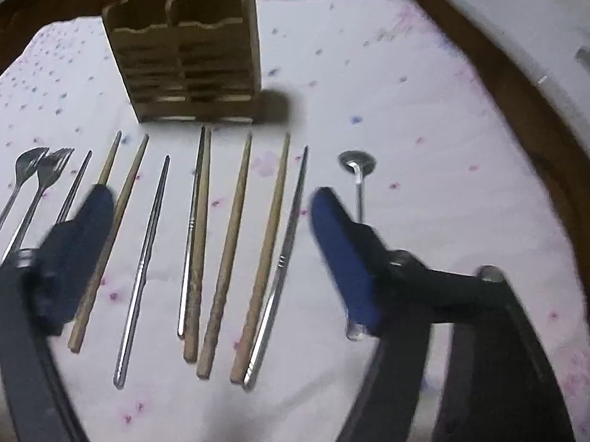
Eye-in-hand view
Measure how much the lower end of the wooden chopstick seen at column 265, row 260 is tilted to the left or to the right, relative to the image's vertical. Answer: 12 deg left
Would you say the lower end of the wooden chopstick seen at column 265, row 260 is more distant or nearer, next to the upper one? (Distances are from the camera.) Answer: Nearer
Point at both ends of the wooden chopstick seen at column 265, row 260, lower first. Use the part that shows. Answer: column 235, row 383 and column 287, row 133
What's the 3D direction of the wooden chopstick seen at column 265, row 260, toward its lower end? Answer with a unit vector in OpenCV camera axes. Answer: [-0.10, 0.82, -0.56]
